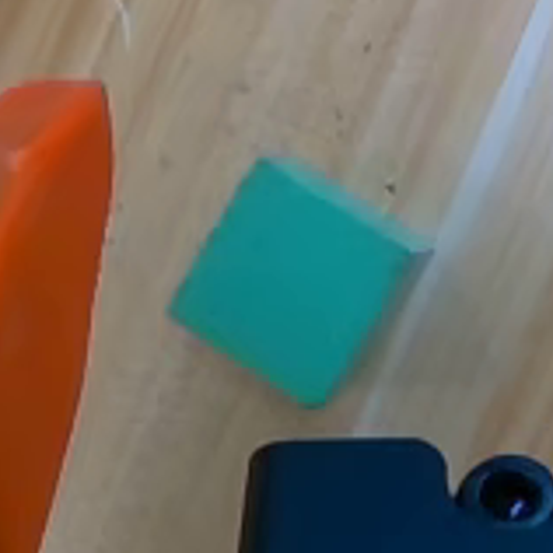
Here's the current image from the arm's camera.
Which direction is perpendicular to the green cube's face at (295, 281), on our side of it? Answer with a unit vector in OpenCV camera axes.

[-0.23, 0.05, -0.97]

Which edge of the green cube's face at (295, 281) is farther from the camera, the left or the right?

Left

